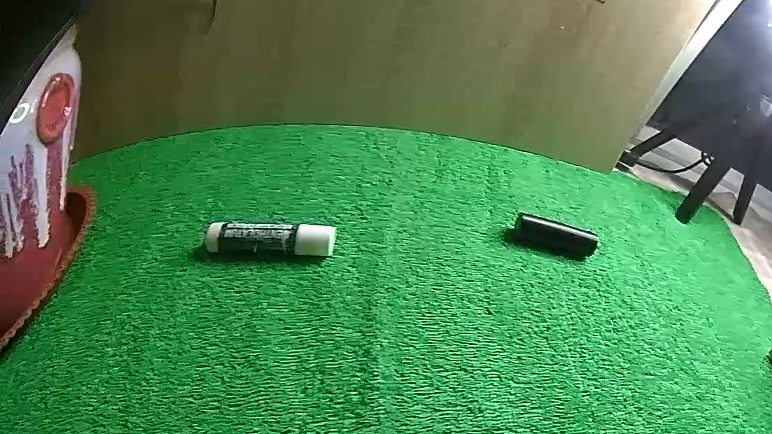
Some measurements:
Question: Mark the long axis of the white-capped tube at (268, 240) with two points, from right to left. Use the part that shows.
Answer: (335, 243) and (203, 240)

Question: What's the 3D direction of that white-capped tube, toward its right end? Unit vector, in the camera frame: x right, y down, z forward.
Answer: x=0.99, y=0.17, z=0.02

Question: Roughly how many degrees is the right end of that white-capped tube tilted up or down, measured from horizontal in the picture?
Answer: down by 2°

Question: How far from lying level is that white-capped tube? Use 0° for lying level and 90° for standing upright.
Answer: 2°

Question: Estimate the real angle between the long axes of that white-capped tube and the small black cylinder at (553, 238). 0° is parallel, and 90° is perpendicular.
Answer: 7°

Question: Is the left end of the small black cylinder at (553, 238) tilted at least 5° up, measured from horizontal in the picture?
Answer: yes

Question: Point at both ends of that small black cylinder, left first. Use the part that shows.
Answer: (510, 226) and (596, 251)

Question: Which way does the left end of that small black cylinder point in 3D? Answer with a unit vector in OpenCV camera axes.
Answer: x=-0.98, y=-0.19, z=0.09

